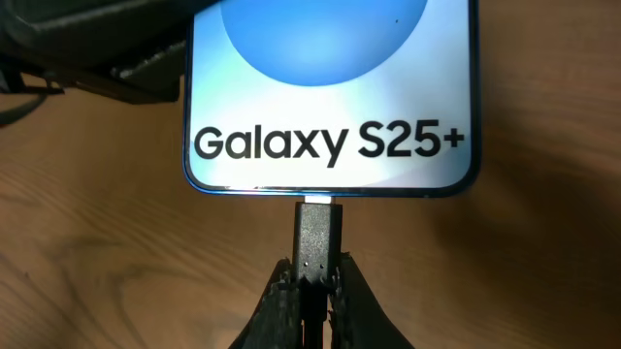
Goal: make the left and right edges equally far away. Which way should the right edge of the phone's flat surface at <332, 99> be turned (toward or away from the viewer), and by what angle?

Turn it 6 degrees away from the viewer.

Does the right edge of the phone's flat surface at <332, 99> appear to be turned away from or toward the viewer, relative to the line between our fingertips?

Toward.

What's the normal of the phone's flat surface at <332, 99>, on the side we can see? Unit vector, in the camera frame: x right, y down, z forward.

(-0.16, -0.04, -0.99)

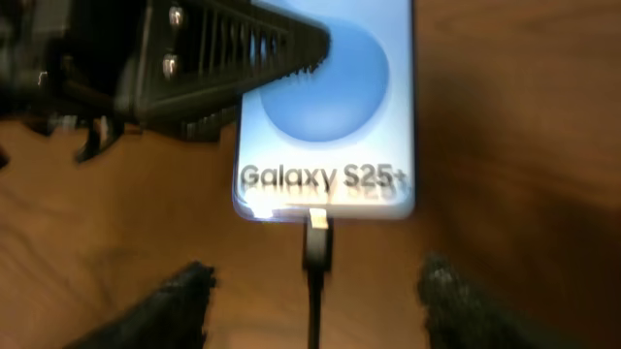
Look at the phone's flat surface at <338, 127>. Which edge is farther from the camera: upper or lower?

Upper.

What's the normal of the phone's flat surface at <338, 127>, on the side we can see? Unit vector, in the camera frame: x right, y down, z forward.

(-0.24, -0.15, -0.96)

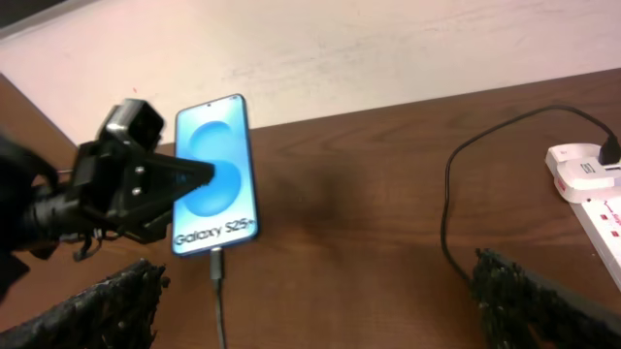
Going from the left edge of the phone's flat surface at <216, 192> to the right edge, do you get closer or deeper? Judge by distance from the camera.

Closer.

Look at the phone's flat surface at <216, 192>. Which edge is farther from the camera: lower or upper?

Upper.

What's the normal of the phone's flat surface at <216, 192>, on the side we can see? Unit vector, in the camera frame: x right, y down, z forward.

(-0.17, -0.44, -0.88)

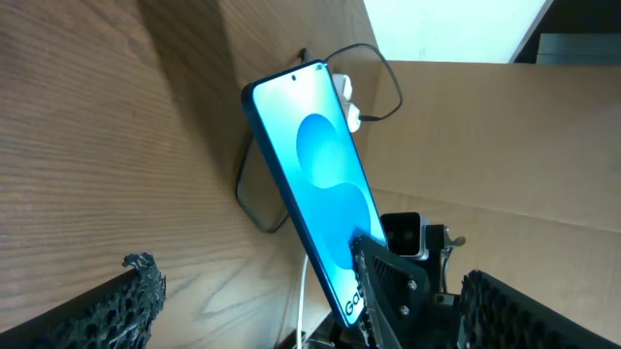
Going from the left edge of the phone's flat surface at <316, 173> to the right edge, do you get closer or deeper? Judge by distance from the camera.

Deeper.

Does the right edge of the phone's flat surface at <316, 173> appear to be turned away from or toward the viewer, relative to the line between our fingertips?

Away.

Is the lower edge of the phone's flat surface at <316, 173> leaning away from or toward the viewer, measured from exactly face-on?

Toward.

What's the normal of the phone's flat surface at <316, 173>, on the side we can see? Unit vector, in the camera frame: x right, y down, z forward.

(0.73, -0.10, -0.68)

